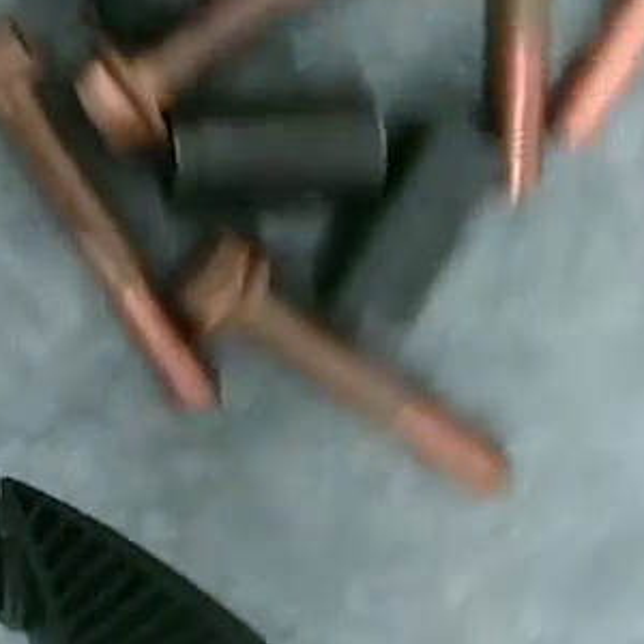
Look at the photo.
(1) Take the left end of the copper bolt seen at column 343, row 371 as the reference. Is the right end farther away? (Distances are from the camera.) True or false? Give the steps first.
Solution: Ends: right column 506, row 484; left column 196, row 270
Axis, left to right (right, down, forward): [0.71, 0.52, 0.46]
Result: True
